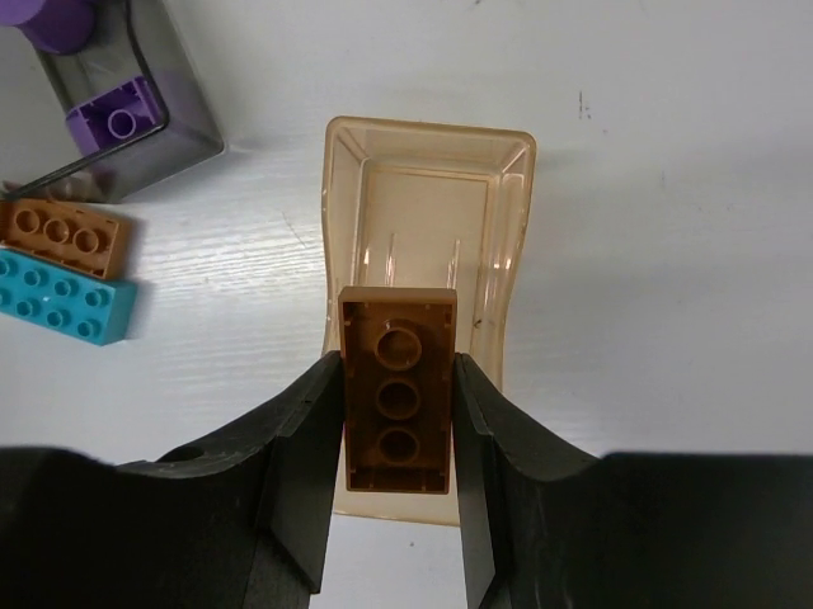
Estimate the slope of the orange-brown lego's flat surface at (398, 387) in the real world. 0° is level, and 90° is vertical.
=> 7°
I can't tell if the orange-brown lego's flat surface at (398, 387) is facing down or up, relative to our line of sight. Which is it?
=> down
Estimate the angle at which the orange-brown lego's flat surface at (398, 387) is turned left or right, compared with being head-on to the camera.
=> left by 4°
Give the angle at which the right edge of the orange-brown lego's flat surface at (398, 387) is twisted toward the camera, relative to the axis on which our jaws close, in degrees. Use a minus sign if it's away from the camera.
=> 1
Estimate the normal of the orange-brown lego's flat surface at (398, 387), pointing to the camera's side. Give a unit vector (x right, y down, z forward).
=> x=-0.06, y=0.23, z=-0.97
